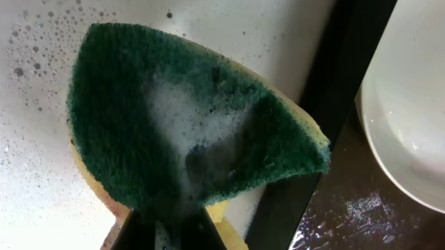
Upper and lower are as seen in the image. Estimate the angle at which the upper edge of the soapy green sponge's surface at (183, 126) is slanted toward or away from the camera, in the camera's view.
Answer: 0 degrees
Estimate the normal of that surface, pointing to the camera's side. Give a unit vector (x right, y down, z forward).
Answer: (0.20, 0.00, -0.98)
